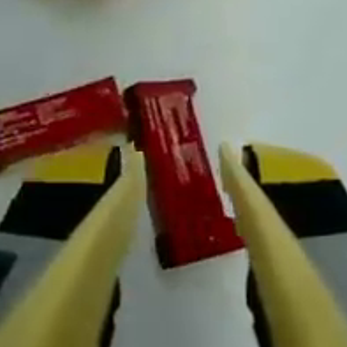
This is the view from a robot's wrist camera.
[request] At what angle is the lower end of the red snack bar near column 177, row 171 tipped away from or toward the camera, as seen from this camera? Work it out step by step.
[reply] Ends: lower column 201, row 261; upper column 155, row 79
Axis, upper to lower (right, down, forward): x=0.22, y=0.95, z=-0.21
Result: Toward the camera by 13 deg
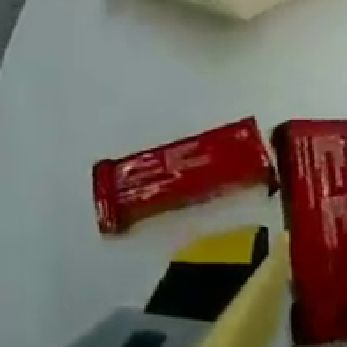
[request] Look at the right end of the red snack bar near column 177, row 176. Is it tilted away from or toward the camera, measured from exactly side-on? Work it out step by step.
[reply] Ends: right column 265, row 146; left column 89, row 202
Axis, left to right (right, down, forward): x=0.91, y=-0.30, z=-0.29
Result: Toward the camera
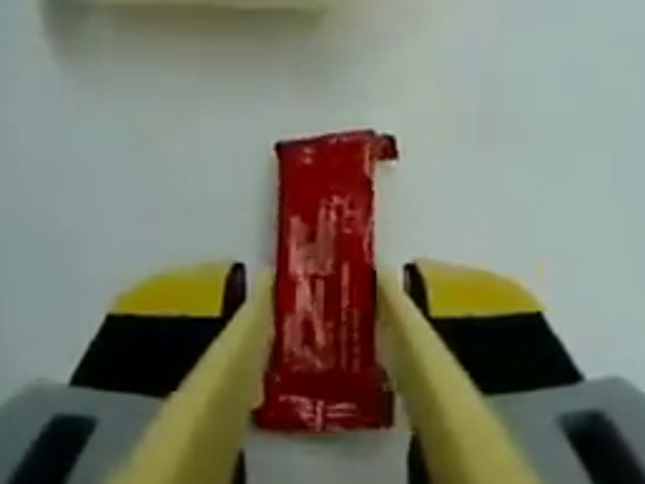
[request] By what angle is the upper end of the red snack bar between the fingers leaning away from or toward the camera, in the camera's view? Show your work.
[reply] Ends: upper column 327, row 130; lower column 323, row 432
Axis, lower to upper (right, down, forward): x=0.02, y=-0.98, z=0.21
Result: Away from the camera by 8 deg
